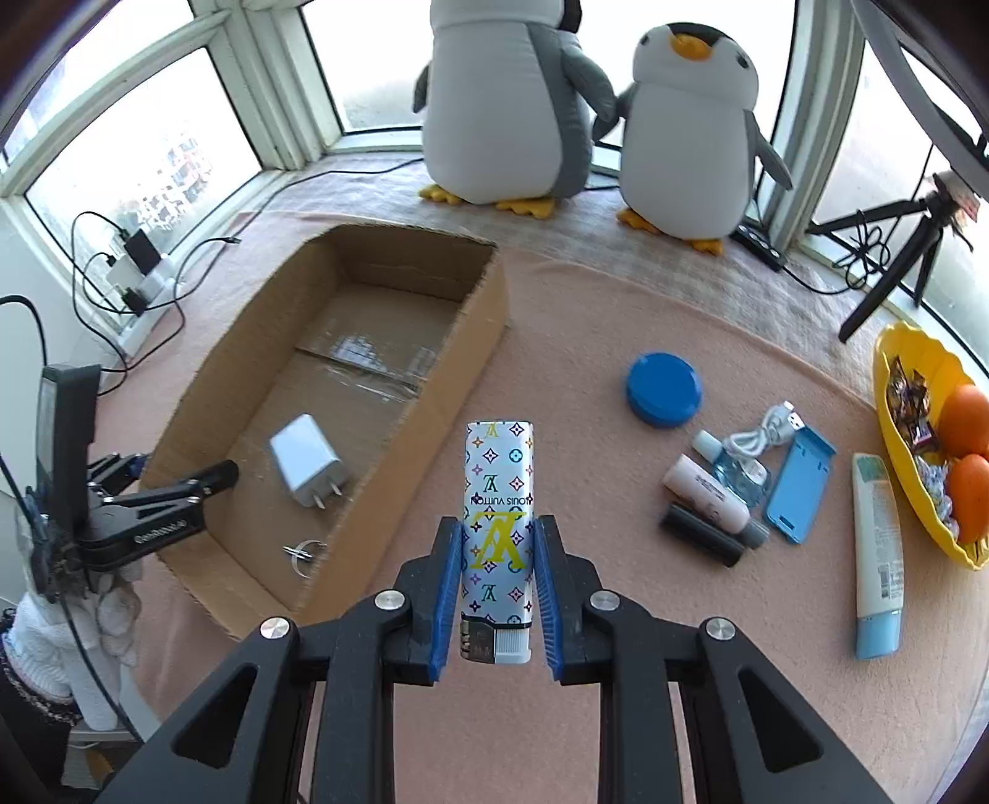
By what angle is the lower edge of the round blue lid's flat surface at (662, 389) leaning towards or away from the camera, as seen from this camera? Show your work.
Normal (right, down, forward): x=-0.12, y=-0.46, z=-0.88
Result: 31° towards the camera

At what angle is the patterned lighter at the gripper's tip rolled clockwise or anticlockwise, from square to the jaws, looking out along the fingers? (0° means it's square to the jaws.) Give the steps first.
Ends: upper (497, 420); lower (497, 663)
Axis, lower to upper (right, down, forward): x=0.00, y=-0.90, z=0.44
Fingers: x=0.00, y=-0.19, z=0.98
Result: 0°

